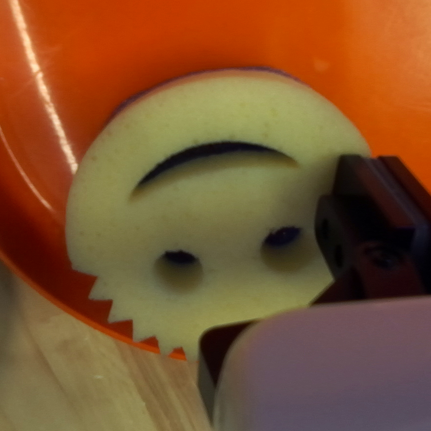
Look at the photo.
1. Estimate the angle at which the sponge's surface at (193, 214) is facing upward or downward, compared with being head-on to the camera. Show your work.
Normal (right, down, forward): (0.08, 0.50, -0.86)
Result: Down by 30 deg
